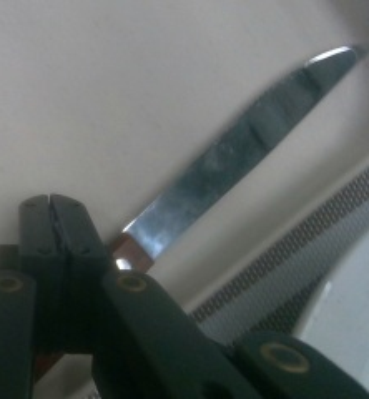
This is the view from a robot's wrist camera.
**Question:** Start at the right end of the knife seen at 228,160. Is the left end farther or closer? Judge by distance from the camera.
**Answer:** closer

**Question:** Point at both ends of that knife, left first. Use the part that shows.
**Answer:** 138,244 and 351,46

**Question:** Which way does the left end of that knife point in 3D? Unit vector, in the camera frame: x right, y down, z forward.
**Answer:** [-0.64, 0.66, -0.39]

